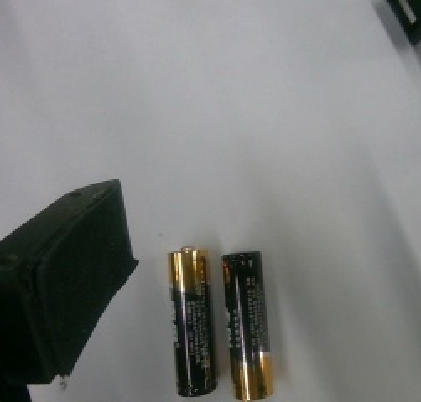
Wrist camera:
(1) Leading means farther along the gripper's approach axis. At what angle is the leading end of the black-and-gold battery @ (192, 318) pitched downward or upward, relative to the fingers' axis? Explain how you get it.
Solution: Ends: upper (186, 248); lower (199, 395)
Axis, lower to upper (right, down, forward): (-0.09, -0.99, 0.10)
Fingers: (0.16, -0.31, 0.94)
Result: 67° up
